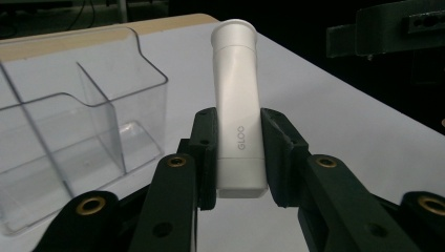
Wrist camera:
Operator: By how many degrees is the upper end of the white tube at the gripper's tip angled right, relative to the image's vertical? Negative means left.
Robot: -4
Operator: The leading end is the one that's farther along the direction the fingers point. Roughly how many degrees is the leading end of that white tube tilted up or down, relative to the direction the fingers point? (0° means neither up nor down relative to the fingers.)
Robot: 55° up
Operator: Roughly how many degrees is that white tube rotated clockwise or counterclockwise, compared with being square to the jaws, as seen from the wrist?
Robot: 3° counterclockwise
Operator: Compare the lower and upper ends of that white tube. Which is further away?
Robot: upper
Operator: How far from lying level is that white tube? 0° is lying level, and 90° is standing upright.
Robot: 26°
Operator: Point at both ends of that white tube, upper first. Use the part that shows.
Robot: (231, 19) and (244, 197)
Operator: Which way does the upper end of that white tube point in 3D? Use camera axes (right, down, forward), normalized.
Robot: x=-0.05, y=-0.95, z=0.31
